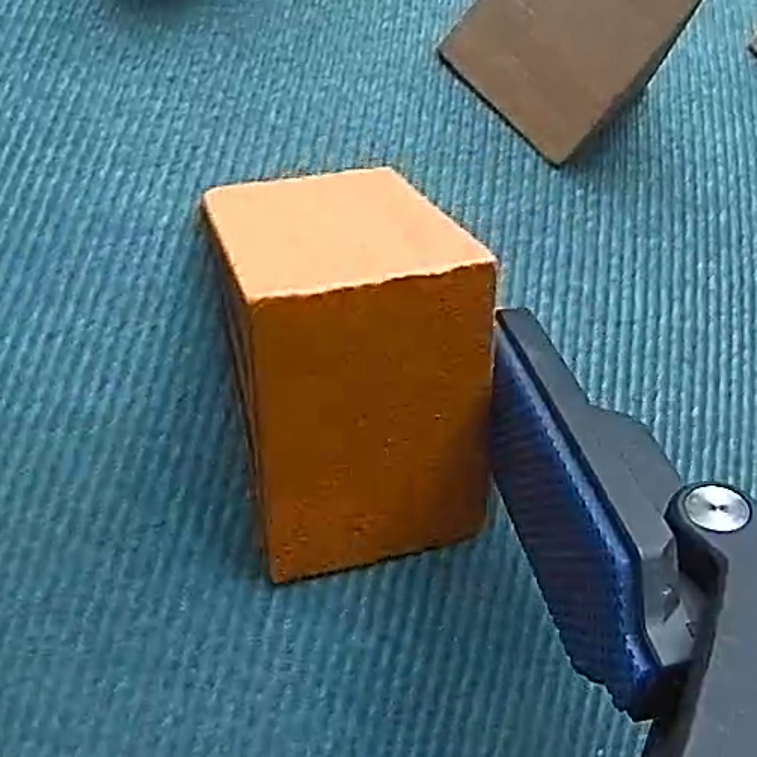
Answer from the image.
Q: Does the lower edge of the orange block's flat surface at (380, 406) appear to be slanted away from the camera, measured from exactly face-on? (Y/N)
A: Y
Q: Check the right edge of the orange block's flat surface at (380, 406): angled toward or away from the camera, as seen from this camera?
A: Away
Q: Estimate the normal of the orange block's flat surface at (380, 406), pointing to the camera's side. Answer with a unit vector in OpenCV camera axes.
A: [0.31, 0.48, -0.82]
